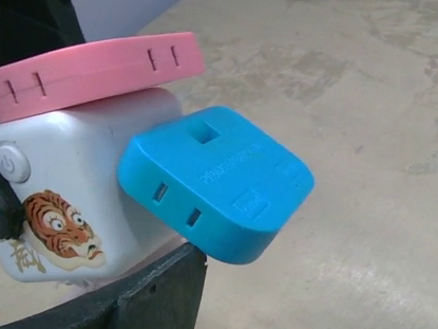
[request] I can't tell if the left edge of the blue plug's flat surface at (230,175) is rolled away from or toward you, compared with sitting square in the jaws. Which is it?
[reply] toward me
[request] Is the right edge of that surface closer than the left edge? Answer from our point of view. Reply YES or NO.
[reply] NO
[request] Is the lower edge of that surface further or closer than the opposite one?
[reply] closer
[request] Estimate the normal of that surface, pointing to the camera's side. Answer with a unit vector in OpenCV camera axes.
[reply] (0.31, -0.75, -0.58)
